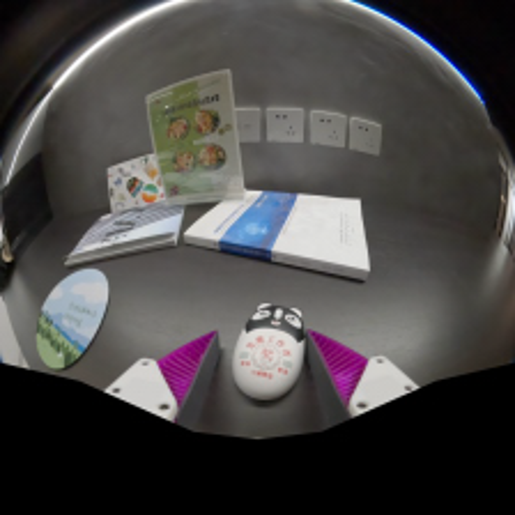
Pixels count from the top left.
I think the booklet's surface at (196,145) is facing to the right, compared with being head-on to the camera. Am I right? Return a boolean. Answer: False
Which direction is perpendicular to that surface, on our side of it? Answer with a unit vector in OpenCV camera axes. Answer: [-0.12, 0.61, -0.79]
